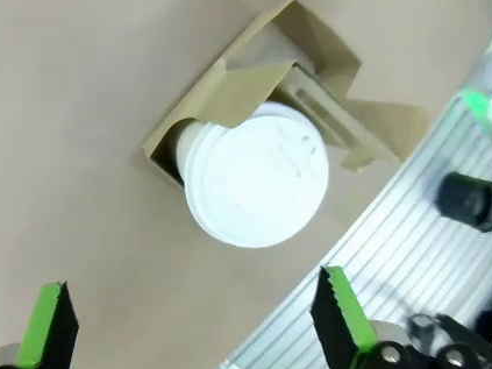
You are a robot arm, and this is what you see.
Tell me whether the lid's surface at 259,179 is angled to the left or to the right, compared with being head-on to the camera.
To the right

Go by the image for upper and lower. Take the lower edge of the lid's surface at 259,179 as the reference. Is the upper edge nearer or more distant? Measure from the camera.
Nearer

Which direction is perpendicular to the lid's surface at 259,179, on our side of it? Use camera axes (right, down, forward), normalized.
(0.26, 0.27, -0.93)

